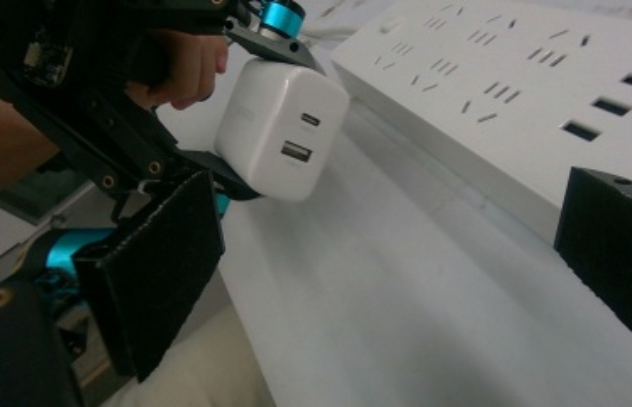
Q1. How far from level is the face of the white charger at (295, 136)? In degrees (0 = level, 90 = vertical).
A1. 81°.

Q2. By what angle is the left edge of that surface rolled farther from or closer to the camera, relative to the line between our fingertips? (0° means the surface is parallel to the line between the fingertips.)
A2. Closer by 26°.

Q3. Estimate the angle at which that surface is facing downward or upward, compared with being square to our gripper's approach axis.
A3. Down by 5°.

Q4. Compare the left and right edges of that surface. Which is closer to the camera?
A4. Left.

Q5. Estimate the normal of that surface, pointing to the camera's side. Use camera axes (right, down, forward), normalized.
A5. (0.35, 0.35, -0.87)

